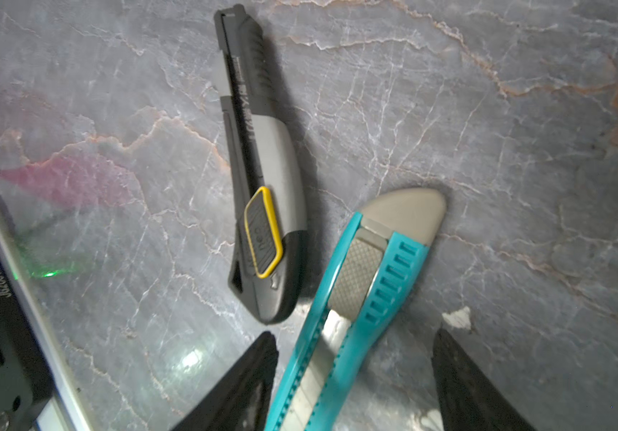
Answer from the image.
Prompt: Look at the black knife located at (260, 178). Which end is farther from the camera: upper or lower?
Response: upper

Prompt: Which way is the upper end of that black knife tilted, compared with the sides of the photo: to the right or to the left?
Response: left

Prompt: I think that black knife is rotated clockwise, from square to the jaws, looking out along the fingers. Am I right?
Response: no

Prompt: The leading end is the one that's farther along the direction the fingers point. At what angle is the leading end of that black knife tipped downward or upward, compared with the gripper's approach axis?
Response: up by 51 deg

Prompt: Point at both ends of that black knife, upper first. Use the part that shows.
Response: (234, 4) and (282, 321)

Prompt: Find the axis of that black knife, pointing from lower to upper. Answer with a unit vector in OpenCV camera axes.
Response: [-0.19, -0.96, 0.22]

